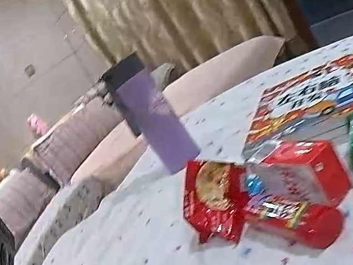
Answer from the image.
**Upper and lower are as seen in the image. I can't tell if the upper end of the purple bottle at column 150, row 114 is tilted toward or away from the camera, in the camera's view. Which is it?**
toward

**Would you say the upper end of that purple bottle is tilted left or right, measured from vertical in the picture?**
left

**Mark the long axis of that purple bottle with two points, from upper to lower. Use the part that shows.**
column 116, row 63 and column 188, row 165

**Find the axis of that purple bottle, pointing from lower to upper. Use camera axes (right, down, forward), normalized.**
(-0.59, -0.77, -0.24)

